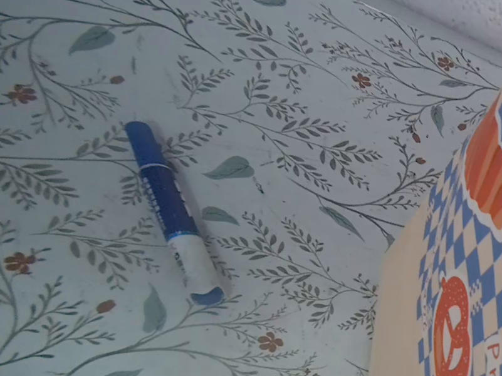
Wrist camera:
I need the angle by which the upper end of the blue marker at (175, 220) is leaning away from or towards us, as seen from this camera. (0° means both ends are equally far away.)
away by 34°
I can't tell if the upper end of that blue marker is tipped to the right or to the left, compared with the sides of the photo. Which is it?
left
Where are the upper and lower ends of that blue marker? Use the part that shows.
(132, 121) and (212, 305)
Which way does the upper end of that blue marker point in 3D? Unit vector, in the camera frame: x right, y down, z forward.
[-0.26, -0.78, 0.57]
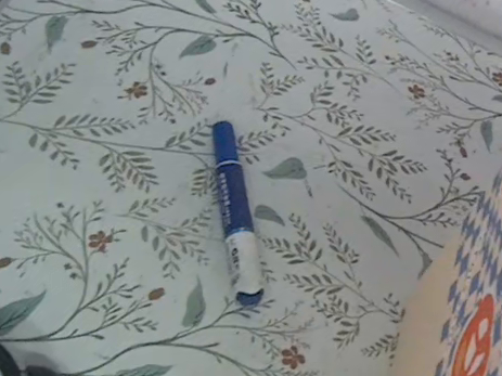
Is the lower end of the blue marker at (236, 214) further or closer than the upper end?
closer
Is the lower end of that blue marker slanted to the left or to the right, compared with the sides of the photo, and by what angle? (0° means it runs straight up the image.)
right by 10°
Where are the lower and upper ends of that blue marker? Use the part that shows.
(253, 306) and (220, 122)
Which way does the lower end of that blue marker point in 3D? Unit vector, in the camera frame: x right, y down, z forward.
[0.17, 0.84, -0.51]
